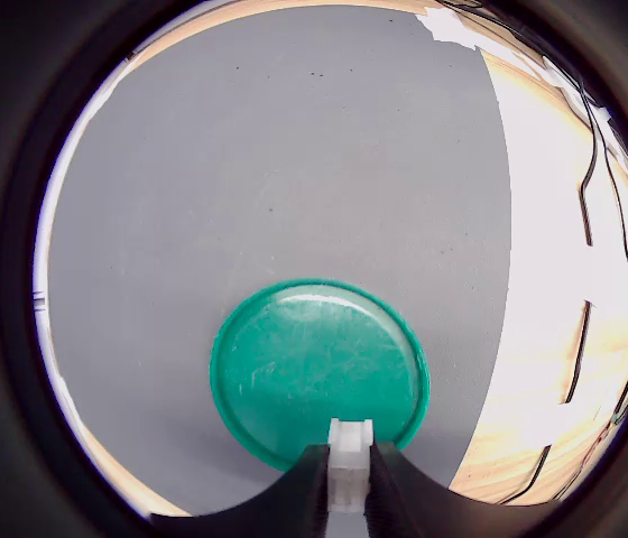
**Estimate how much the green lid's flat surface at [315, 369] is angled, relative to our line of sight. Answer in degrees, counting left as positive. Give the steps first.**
Normal (right, down, forward): [-0.11, -0.03, -0.99]
Result: 6

